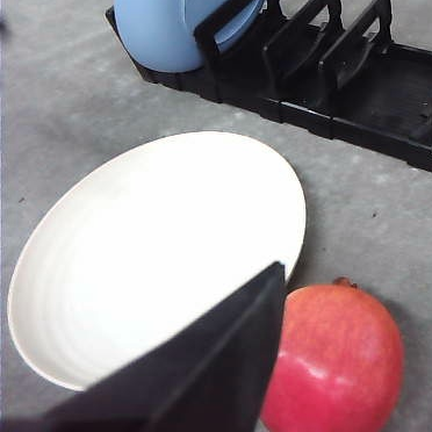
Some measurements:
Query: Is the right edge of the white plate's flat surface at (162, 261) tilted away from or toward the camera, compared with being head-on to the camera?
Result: Toward
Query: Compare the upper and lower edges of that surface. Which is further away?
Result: Upper
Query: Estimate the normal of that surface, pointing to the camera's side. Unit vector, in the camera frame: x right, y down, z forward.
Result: [-0.36, -0.56, -0.74]
